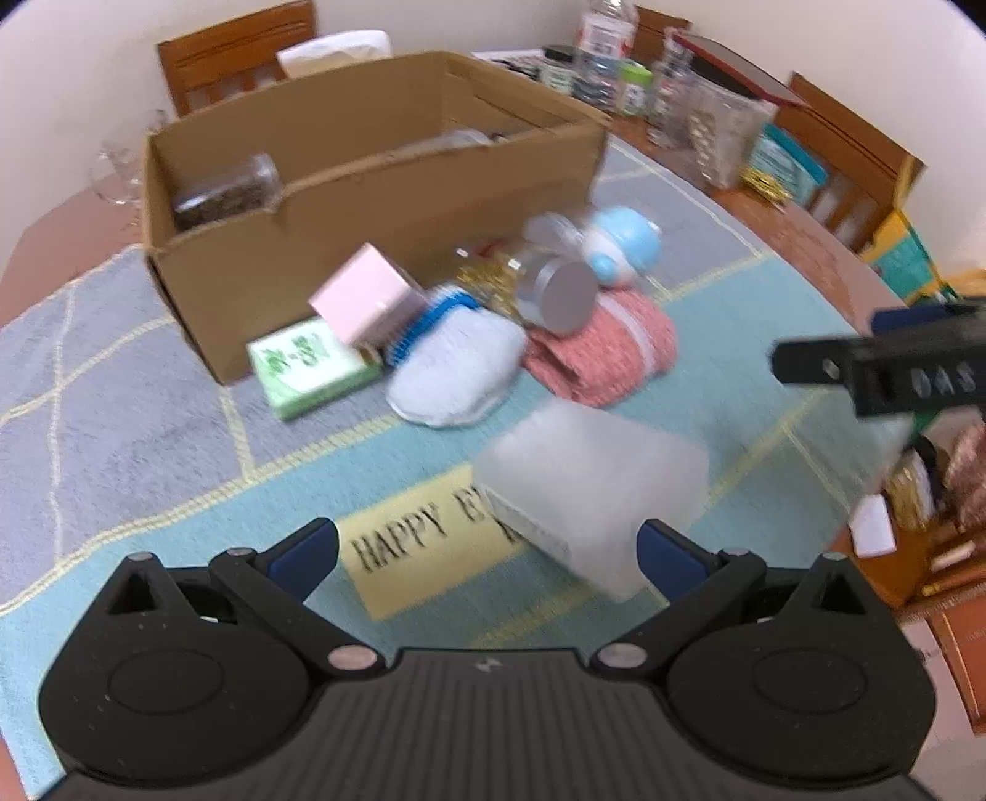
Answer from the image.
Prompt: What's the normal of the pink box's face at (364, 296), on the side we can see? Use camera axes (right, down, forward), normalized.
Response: x=-0.01, y=0.11, z=-0.99

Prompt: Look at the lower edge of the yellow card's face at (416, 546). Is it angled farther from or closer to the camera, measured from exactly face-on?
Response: closer

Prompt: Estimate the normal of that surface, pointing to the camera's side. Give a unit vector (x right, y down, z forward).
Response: x=0.07, y=-0.56, z=-0.82

